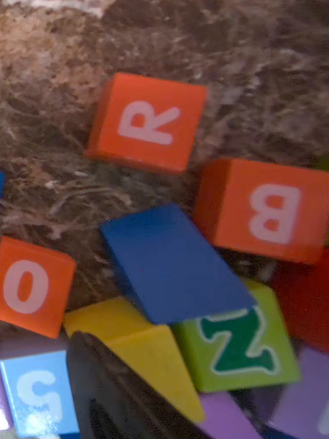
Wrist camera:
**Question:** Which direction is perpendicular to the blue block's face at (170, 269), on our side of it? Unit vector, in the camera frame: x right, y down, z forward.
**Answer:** [0.09, -0.61, -0.79]

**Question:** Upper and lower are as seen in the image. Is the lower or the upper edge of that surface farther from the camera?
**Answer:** Upper

